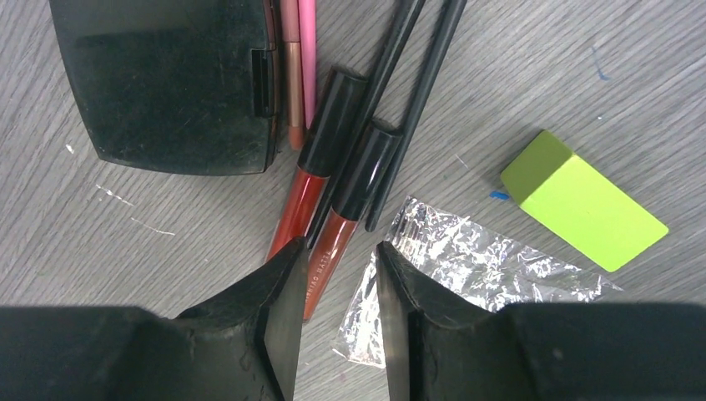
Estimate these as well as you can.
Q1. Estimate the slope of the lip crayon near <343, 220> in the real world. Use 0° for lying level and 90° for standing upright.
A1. 1°.

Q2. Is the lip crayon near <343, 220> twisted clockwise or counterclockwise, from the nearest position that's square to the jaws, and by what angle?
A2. 21° clockwise.

